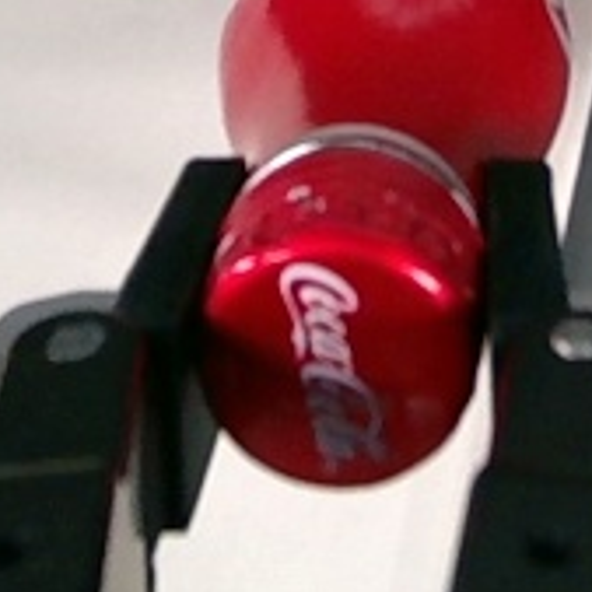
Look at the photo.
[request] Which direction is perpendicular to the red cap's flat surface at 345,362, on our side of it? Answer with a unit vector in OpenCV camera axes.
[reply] x=-0.07, y=0.60, z=-0.80
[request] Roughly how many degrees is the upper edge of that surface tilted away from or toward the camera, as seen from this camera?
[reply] 40 degrees toward the camera
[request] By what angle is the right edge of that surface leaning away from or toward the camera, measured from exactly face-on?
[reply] 3 degrees toward the camera
